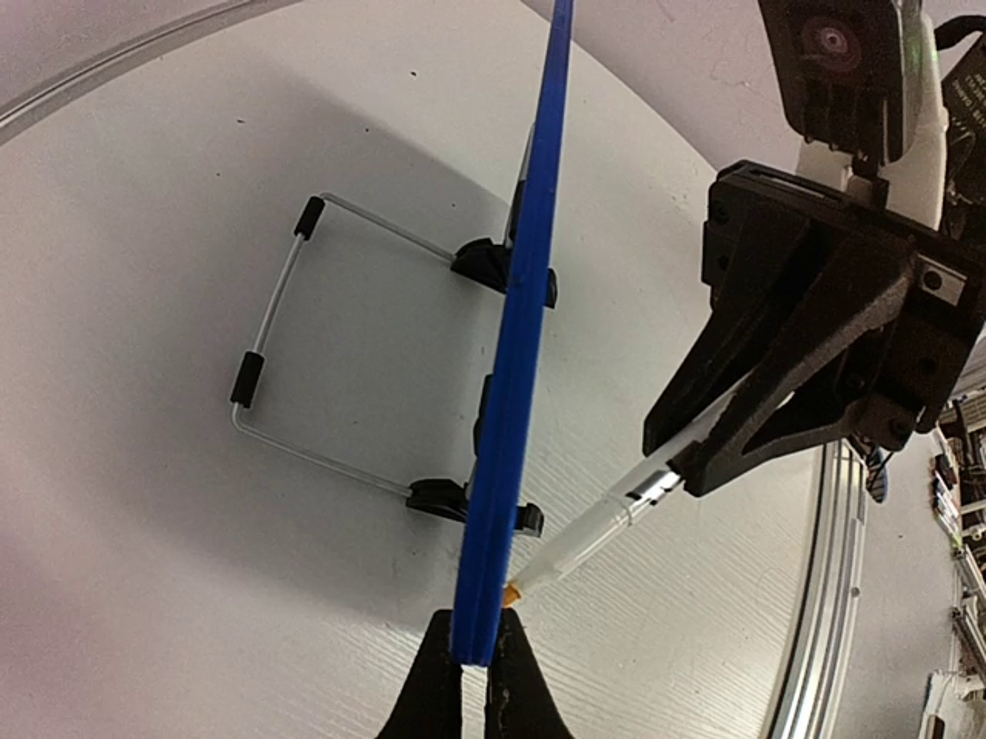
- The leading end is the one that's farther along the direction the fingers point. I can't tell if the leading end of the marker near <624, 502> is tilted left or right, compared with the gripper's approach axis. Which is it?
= Right.
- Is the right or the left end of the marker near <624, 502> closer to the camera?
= Left.
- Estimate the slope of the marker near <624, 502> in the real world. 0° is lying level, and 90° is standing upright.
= 13 degrees.
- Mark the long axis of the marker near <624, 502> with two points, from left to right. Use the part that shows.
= <504, 605> and <736, 389>
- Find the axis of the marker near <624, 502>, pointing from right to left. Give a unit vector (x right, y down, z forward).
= (-0.76, 0.51, -0.40)
